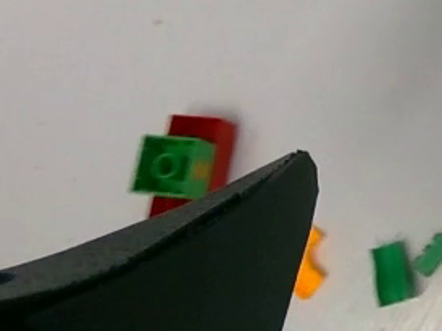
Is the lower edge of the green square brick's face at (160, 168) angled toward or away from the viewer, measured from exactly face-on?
Toward the viewer.

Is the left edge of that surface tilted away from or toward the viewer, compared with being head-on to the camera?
Away from the viewer.

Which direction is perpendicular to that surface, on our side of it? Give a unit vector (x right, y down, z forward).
x=-0.41, y=-0.17, z=-0.90

